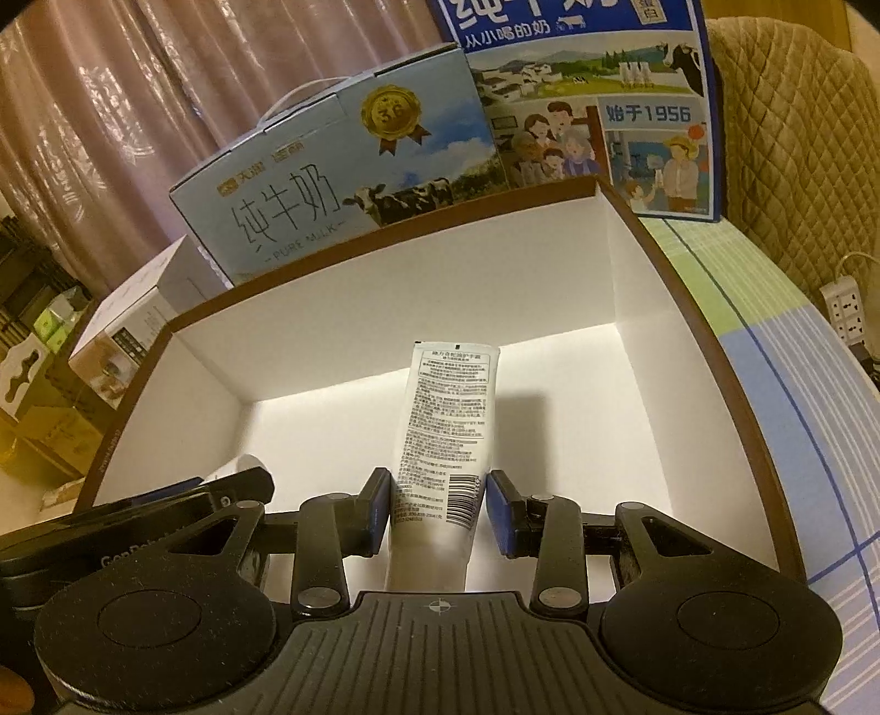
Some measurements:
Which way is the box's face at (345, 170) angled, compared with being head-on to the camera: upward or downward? down
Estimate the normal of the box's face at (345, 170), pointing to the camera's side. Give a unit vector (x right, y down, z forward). x=0.18, y=0.66, z=-0.73
